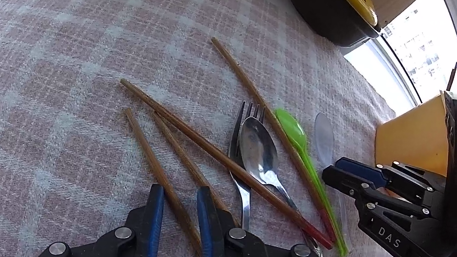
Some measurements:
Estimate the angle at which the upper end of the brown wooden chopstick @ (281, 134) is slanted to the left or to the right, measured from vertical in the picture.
31° to the left
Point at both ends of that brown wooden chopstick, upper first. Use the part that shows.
(212, 38) and (334, 240)
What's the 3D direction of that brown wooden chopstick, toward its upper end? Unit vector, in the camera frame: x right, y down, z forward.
(-0.56, -0.83, -0.04)
